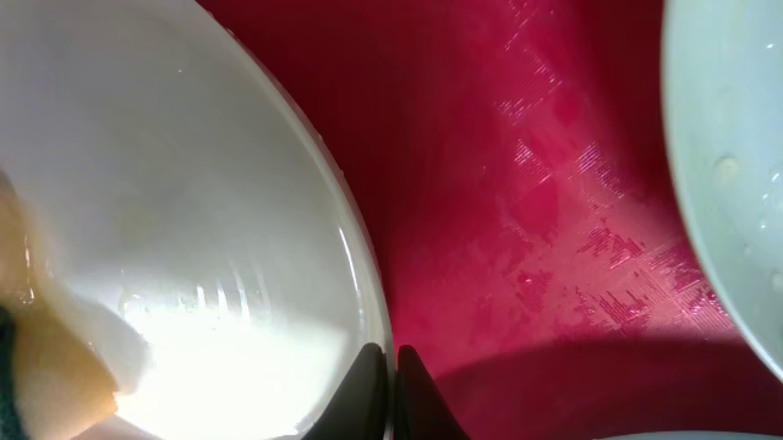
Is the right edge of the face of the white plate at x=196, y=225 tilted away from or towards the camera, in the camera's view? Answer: Towards the camera
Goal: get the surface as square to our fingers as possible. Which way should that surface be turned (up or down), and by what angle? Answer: Turn it down by 3°
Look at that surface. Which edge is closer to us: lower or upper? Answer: The upper edge
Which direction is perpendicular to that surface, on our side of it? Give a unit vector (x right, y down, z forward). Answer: x=-0.22, y=0.36, z=-0.91
